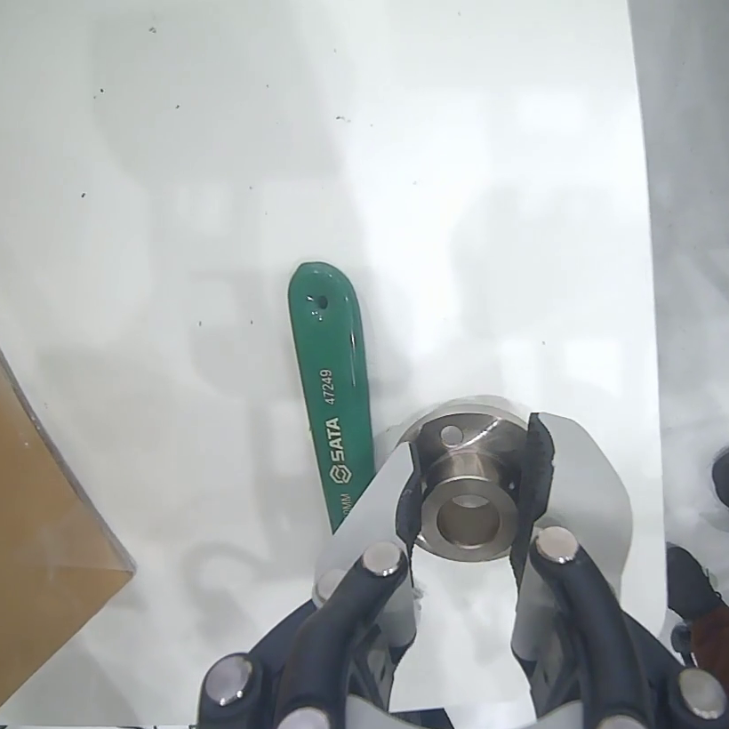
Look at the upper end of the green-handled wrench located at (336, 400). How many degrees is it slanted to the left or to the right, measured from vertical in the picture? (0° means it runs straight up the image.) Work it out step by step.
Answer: Ends: upper (317, 262); lower (355, 527)
Result: left by 8 deg
